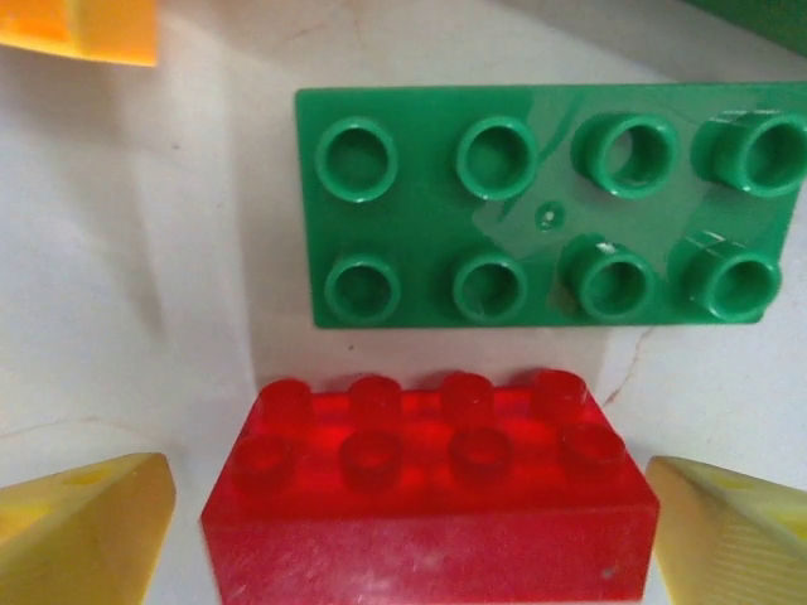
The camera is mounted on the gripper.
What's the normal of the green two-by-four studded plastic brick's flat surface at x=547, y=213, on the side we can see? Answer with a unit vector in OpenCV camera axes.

(0.01, 0.37, -0.93)

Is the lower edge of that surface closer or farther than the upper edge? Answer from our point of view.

farther

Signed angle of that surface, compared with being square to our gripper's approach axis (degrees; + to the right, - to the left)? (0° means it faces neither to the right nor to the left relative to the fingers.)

1

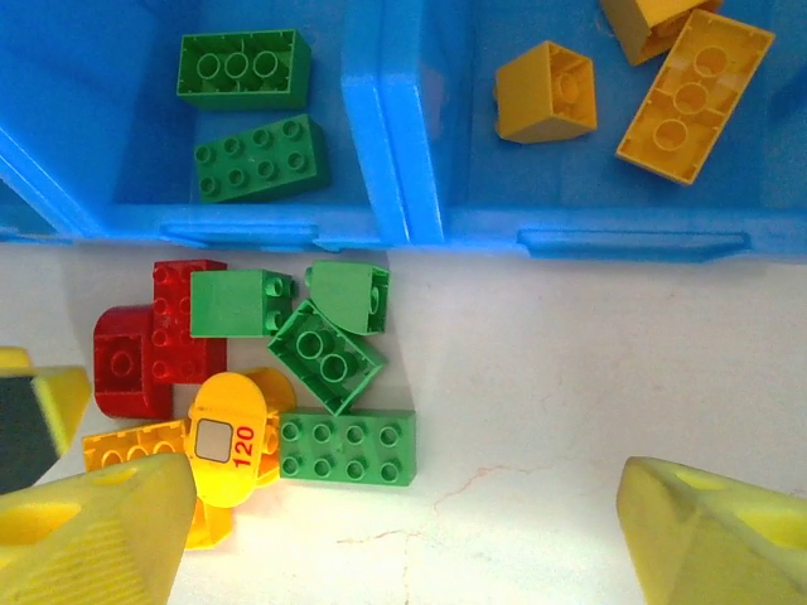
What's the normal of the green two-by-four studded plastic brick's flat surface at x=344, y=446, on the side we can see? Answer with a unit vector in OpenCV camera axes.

(-0.21, -0.06, -0.98)

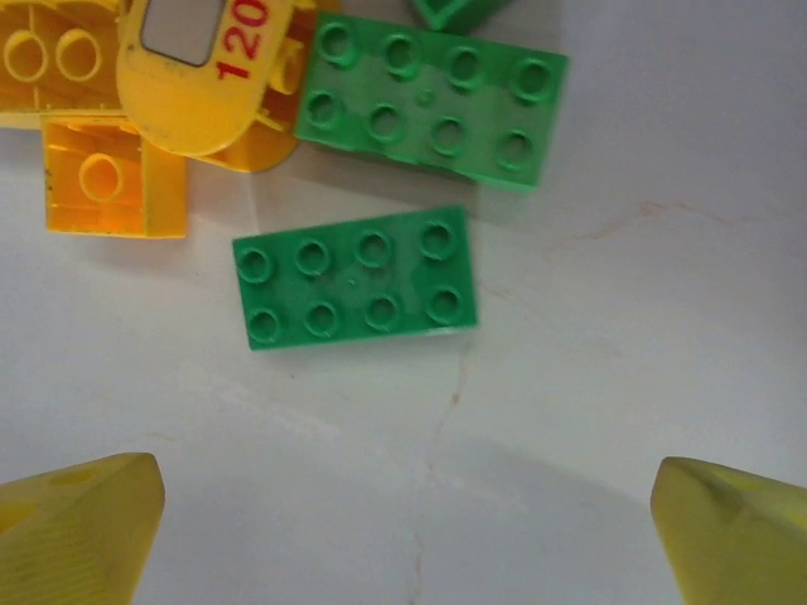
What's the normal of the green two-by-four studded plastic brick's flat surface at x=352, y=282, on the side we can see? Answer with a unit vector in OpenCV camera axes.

(-0.15, 0.10, -0.98)

